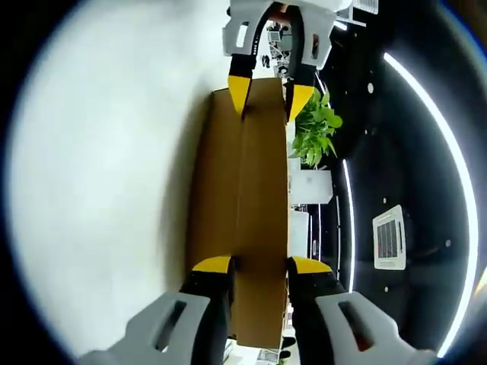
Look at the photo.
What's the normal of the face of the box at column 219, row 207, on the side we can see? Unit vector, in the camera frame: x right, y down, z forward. (-0.36, -0.34, -0.87)
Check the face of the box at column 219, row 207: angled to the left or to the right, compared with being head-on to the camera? to the left
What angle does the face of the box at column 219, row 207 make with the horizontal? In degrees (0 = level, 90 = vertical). 85°
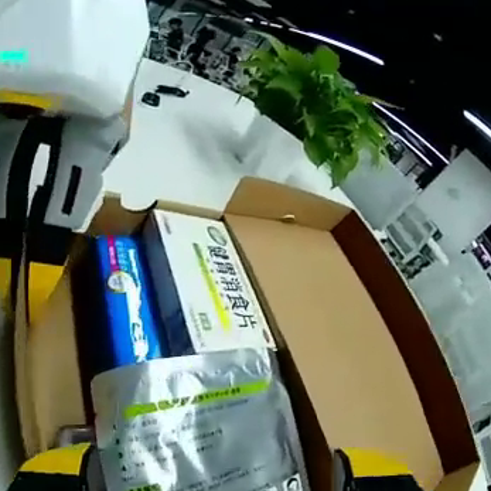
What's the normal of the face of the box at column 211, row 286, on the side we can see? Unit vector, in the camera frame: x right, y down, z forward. (0.54, -0.67, -0.51)
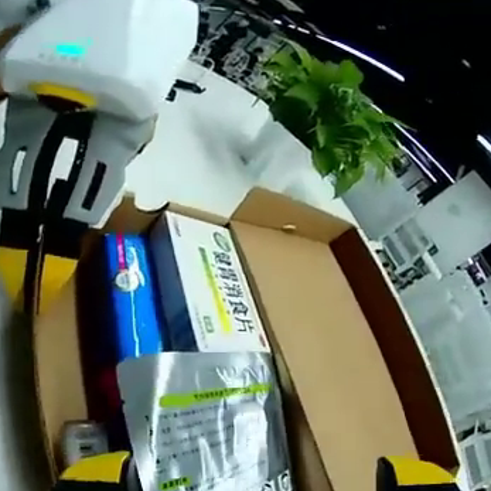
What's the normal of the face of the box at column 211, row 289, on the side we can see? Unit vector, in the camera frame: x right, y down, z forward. (0.61, -0.61, -0.50)
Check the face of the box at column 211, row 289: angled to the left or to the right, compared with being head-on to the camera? to the right
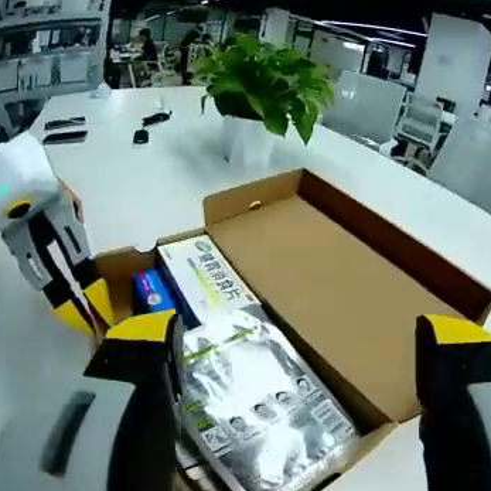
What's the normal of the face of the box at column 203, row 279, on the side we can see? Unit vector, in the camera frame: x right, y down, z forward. (0.10, -0.77, -0.63)
